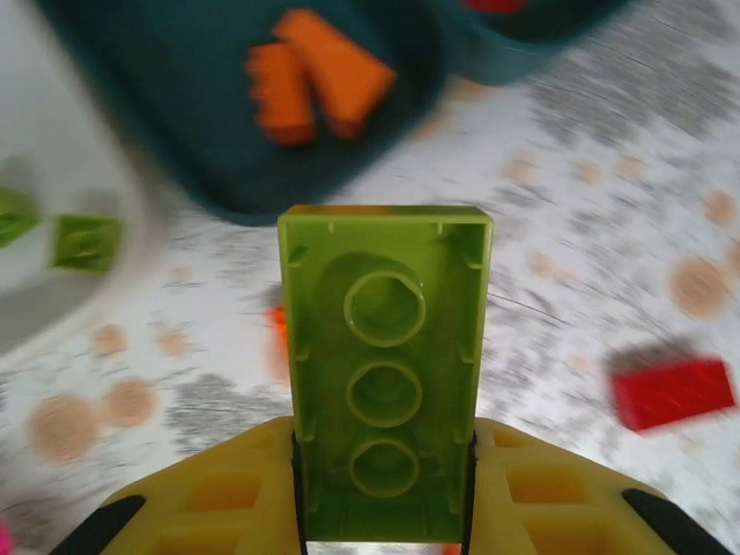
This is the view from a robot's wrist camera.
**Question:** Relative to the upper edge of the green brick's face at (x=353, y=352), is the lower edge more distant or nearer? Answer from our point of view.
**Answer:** more distant

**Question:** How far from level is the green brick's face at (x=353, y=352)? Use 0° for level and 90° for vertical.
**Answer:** 18°

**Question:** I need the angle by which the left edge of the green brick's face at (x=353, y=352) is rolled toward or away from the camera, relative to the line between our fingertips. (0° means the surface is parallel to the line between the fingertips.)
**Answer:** 0°

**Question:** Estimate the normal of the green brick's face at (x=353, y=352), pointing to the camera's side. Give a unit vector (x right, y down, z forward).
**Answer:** x=-0.01, y=0.25, z=-0.97

